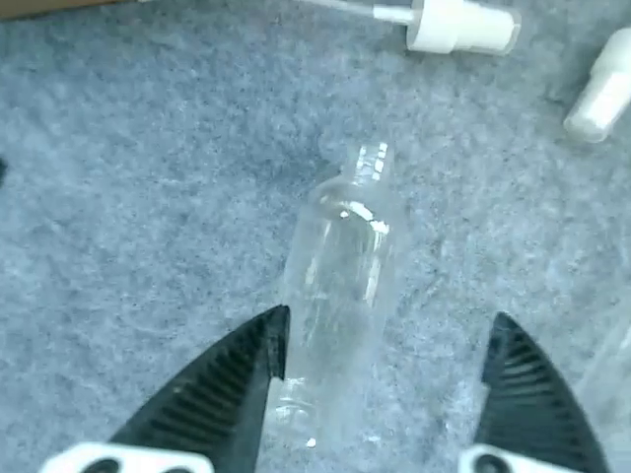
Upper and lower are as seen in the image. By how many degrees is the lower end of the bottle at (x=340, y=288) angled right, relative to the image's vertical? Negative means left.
-9
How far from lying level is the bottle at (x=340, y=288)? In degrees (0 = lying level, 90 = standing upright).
0 deg
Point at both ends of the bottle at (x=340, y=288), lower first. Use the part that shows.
(x=314, y=450) and (x=363, y=139)
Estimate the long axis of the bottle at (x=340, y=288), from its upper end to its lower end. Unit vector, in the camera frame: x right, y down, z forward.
[-0.16, 0.99, -0.01]
